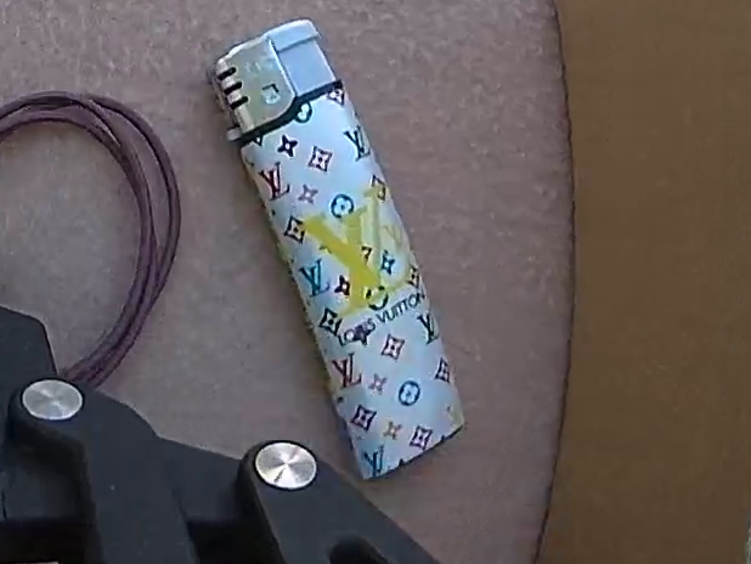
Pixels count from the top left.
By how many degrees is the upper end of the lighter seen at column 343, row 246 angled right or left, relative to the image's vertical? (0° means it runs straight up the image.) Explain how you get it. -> Ends: upper column 249, row 38; lower column 415, row 460
Result: Left by 21°.
